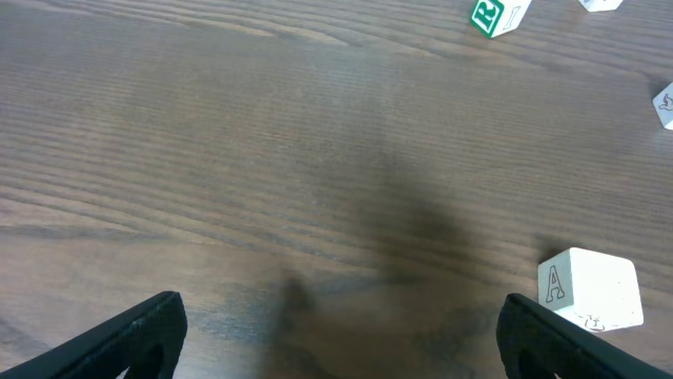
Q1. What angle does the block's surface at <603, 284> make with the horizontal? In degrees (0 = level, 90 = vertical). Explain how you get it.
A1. Normal (right, down, forward): (0.01, -0.48, -0.88)
Up: (0.02, -0.49, -0.87)
Result: 1°.

